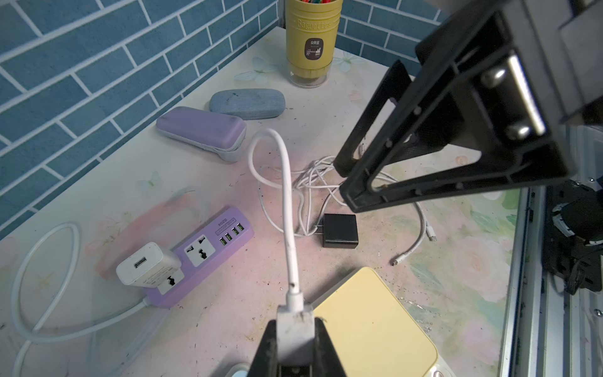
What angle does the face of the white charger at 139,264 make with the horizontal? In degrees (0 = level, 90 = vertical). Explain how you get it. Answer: Normal (right, down, forward): [0.17, -0.38, -0.91]
Up: [0.05, -0.53, -0.85]
Result: 11 deg
